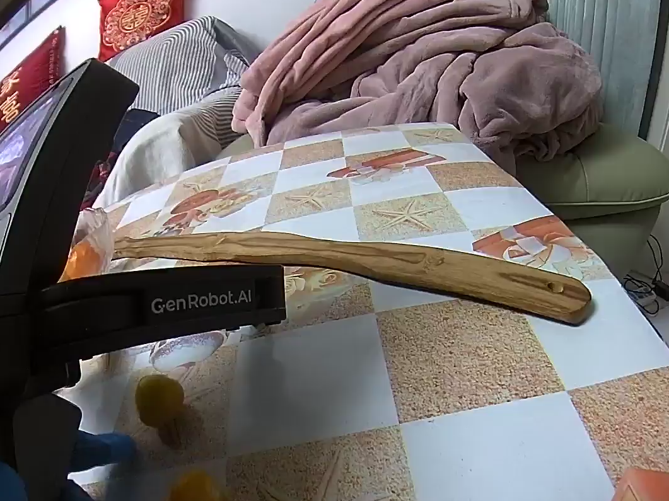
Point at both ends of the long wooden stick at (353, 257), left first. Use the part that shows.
(114, 247) and (590, 306)
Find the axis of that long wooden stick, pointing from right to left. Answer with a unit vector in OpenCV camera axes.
x=-0.85, y=-0.11, z=0.51
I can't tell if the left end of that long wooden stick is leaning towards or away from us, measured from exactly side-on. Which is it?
Away
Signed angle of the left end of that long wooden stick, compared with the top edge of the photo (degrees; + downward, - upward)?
-7
